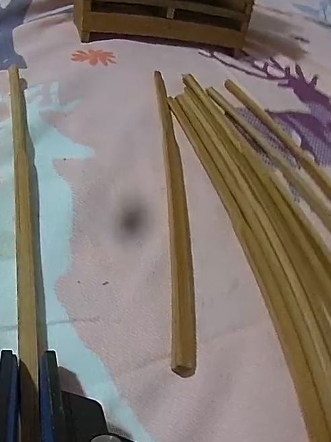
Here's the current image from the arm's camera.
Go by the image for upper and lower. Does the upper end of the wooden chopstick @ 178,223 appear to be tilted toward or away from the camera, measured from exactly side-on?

away

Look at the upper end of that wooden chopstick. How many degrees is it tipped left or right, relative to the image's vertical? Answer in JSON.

{"direction": "left", "degrees": 5}

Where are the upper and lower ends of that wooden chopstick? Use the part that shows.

158,71 and 185,376

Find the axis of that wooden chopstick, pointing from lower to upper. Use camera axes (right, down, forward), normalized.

[-0.04, -0.72, 0.69]

